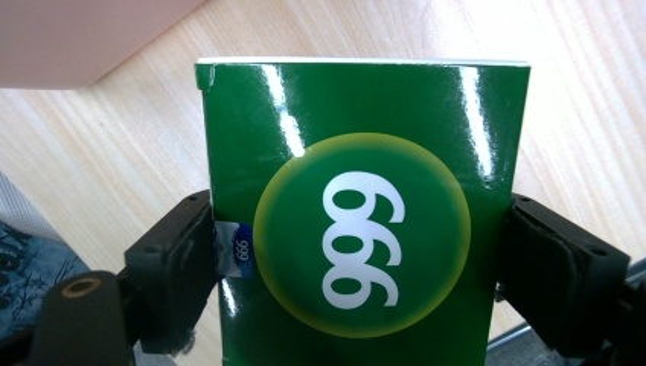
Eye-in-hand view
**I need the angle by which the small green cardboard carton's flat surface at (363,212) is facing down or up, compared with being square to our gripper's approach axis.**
6° up

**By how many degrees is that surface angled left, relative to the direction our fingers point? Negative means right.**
2

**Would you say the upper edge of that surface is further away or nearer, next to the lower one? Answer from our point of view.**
Nearer

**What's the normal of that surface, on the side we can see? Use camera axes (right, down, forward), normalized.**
x=-0.03, y=0.21, z=-0.98

